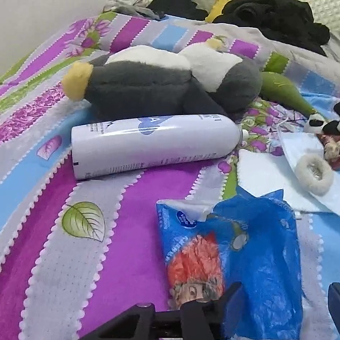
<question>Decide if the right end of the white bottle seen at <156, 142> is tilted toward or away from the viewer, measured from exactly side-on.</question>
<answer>away from the viewer</answer>
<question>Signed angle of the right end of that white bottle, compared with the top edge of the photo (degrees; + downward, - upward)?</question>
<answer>-7</answer>
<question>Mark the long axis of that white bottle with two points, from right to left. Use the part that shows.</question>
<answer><243, 134> and <71, 156></answer>
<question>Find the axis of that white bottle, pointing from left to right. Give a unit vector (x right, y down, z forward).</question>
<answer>[0.94, -0.13, 0.31]</answer>
